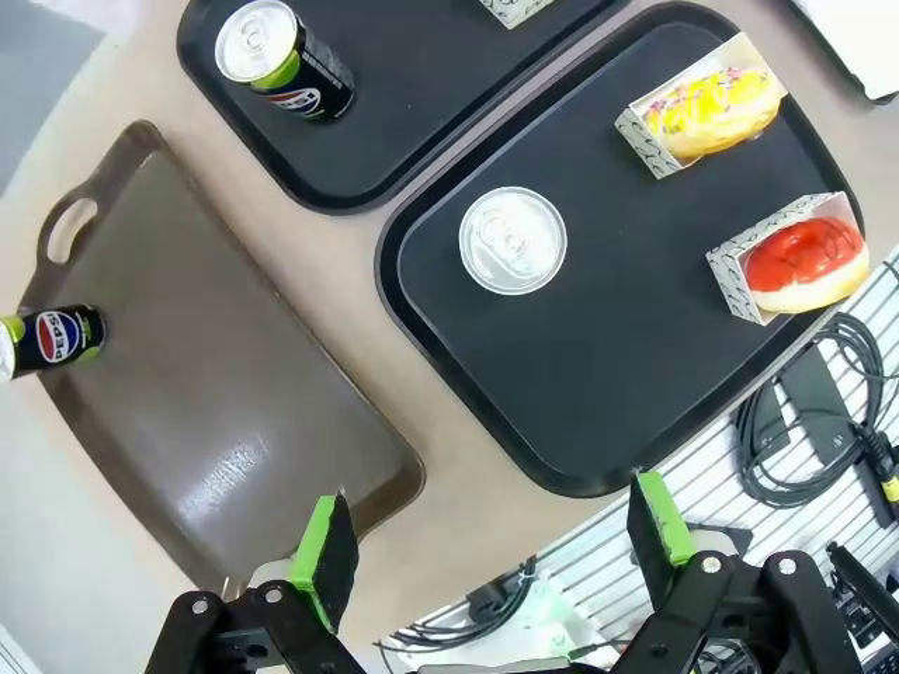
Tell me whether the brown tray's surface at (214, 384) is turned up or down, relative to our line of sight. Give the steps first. Normal (right, down, forward): (-0.01, 0.18, -0.98)
Result: down
